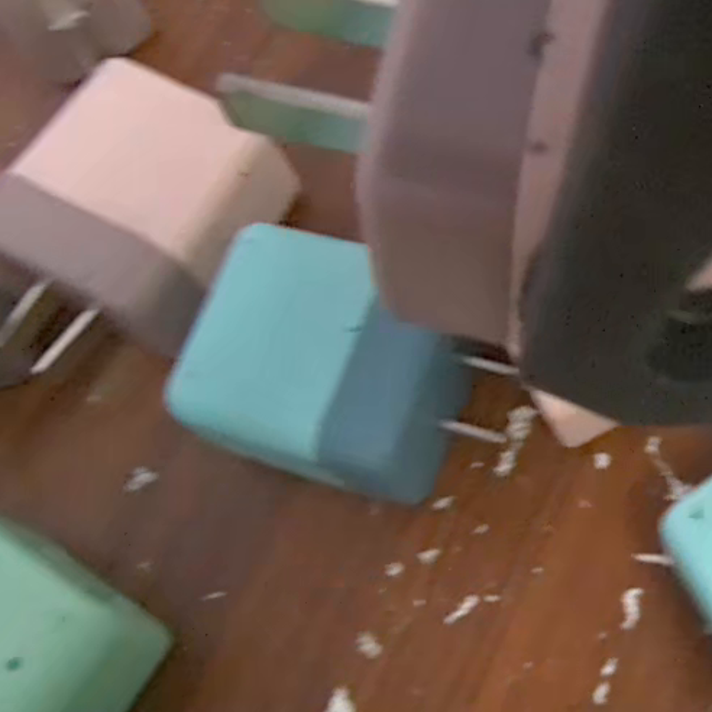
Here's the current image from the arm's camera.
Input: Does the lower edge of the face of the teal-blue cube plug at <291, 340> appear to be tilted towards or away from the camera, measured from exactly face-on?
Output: towards
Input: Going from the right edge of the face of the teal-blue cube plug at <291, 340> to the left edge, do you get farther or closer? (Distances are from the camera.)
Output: farther
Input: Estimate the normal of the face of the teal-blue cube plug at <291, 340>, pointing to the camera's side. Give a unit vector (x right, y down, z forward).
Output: x=-0.37, y=-0.35, z=-0.86
